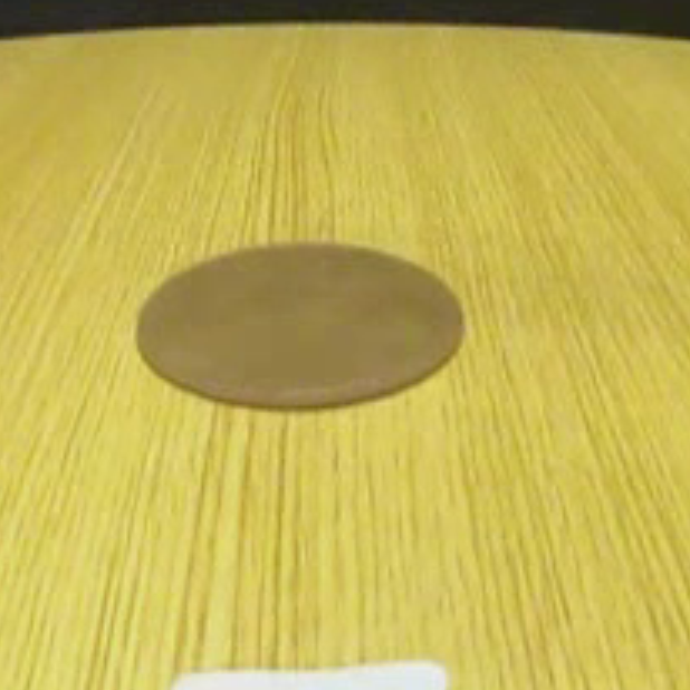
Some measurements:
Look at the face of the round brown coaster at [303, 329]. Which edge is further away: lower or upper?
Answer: upper
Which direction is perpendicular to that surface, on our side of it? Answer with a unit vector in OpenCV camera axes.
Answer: x=0.02, y=-0.83, z=-0.55
